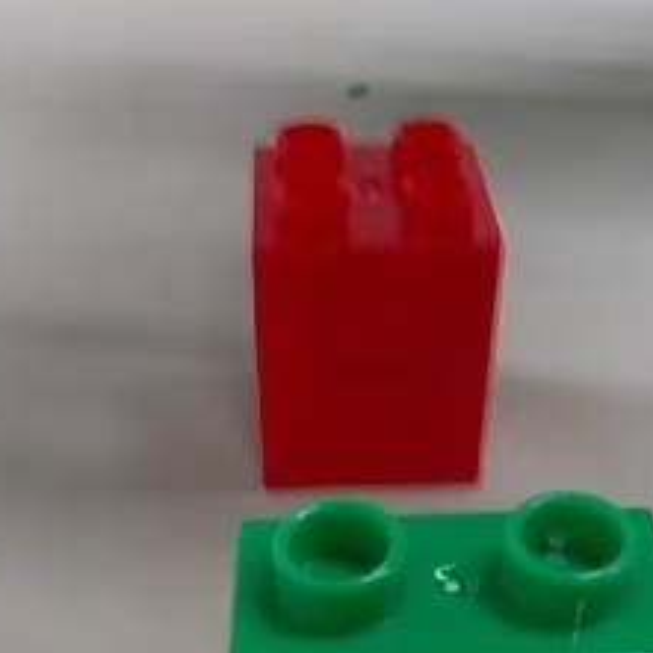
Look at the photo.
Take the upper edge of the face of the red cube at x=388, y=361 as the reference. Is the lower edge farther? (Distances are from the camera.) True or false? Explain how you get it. Normal (right, down, forward): (0.04, 0.43, -0.90)
Result: True.
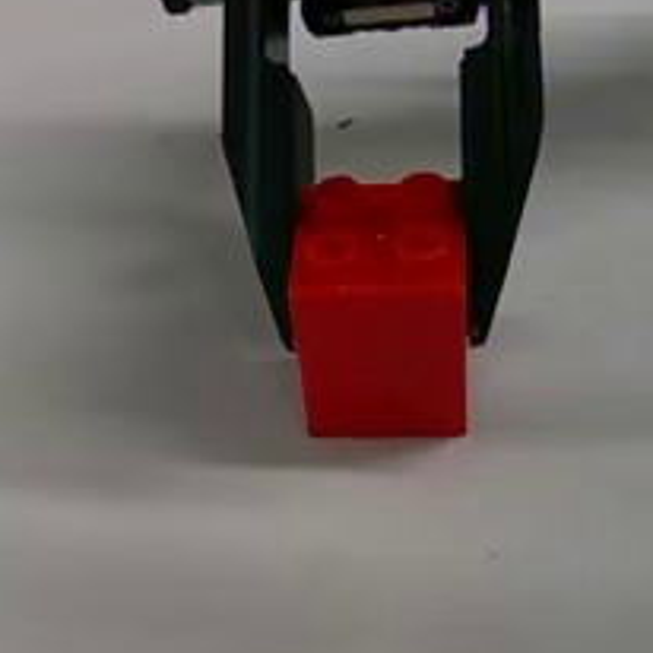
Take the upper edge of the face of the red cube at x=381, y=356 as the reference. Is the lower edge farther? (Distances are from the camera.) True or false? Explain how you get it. Normal (right, down, forward): (-0.05, 0.57, -0.82)
Result: True.
